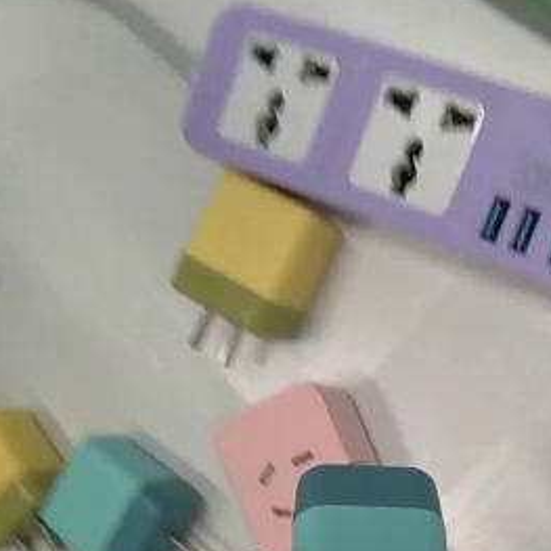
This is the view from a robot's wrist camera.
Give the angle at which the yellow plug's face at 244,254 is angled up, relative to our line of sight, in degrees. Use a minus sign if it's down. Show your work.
Normal (right, down, forward): [-0.44, -0.16, -0.88]
Result: 12
